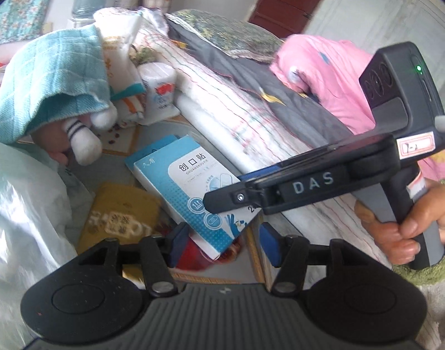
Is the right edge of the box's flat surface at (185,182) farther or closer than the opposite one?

farther

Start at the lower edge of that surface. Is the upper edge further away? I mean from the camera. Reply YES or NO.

YES

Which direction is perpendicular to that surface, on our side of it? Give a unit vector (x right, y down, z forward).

(0.27, -0.59, -0.76)

